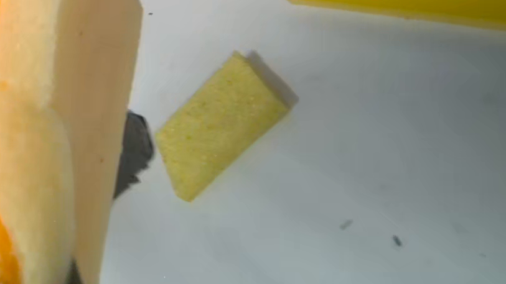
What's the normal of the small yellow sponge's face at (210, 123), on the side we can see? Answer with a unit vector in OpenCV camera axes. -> x=-0.59, y=-0.40, z=-0.70
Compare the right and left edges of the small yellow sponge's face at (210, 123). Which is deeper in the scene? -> left
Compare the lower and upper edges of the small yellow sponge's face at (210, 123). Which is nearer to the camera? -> lower
